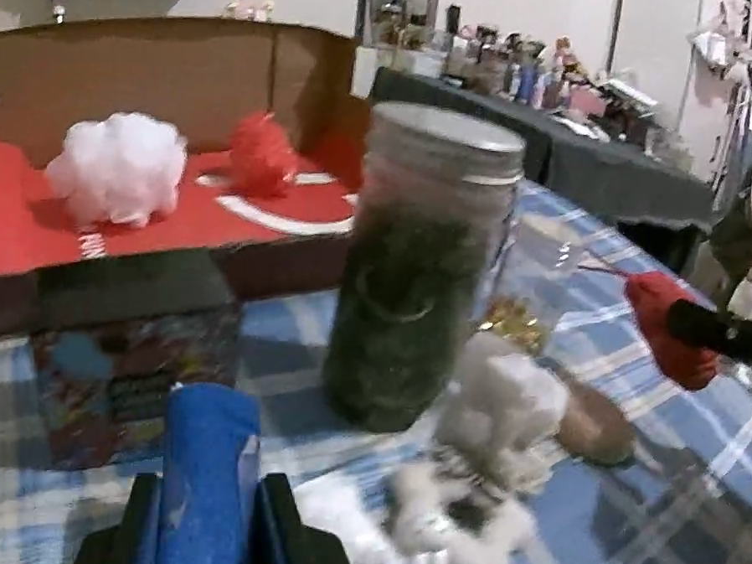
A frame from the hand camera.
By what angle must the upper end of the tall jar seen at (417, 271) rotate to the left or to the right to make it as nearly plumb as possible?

Turn it 1 deg right

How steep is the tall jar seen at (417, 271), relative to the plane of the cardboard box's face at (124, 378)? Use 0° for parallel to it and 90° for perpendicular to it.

1 deg

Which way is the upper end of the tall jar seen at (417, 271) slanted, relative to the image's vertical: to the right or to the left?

Right

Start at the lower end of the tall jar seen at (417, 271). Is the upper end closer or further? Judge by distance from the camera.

Closer

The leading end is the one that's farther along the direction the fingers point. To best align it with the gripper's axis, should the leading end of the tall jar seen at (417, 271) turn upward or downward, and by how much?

Turn it 67 deg up

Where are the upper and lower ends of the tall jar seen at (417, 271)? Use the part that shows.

(454, 111) and (368, 429)

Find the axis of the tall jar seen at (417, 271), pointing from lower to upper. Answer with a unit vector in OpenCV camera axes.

(0.22, -0.86, -0.46)

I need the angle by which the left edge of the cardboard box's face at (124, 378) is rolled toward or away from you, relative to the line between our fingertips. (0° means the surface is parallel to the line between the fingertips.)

16 deg toward

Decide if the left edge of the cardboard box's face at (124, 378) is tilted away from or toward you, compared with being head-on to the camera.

Toward

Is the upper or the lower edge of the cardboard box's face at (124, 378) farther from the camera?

Lower

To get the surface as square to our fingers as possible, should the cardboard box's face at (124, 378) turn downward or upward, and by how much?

Turn it 24 deg up

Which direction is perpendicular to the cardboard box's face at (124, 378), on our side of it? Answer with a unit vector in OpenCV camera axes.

(0.52, 0.51, -0.69)

